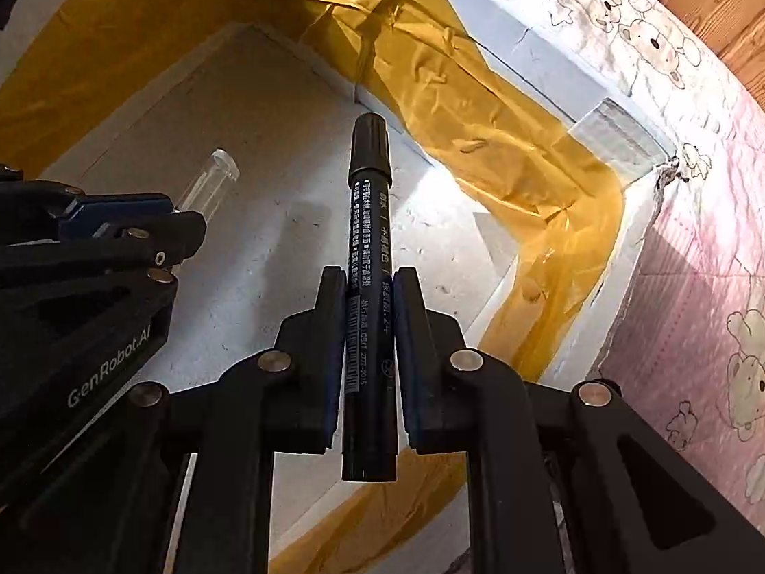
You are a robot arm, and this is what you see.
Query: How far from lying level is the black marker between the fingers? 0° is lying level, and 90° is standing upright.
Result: 22°.
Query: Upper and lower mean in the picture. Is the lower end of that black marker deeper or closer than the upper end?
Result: Closer.
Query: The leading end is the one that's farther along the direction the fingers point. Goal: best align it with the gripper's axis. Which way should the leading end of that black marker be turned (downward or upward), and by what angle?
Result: Turn it down by 32°.
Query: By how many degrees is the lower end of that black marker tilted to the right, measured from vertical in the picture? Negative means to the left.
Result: 0
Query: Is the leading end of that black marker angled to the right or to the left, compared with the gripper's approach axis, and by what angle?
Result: 0°.
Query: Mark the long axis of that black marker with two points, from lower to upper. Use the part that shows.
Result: column 370, row 481 and column 369, row 113
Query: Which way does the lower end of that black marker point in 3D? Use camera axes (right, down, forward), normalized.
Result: [0.02, 0.89, -0.46]
